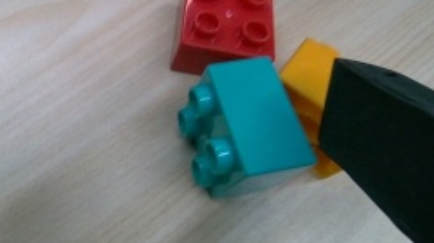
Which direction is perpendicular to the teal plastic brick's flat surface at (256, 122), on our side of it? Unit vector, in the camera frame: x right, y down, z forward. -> x=0.22, y=-0.37, z=-0.90
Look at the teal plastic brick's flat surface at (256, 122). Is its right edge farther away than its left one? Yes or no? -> Yes
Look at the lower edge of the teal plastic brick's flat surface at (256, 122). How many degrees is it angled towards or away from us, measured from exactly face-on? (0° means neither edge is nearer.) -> 23° towards
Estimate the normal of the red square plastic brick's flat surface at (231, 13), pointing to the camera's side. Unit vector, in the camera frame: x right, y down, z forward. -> x=0.26, y=-0.34, z=-0.90
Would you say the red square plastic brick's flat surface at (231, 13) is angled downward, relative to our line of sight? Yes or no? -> No
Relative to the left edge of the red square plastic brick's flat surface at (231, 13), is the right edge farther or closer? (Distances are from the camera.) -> Farther
